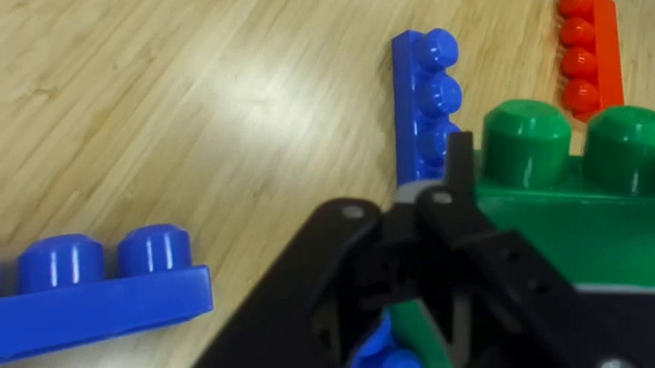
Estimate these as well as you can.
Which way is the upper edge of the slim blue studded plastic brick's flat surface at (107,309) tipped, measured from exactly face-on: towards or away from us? Away from us
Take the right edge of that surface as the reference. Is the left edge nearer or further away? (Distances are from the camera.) Nearer
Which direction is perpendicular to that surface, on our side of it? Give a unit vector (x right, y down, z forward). x=0.49, y=-0.40, z=-0.78
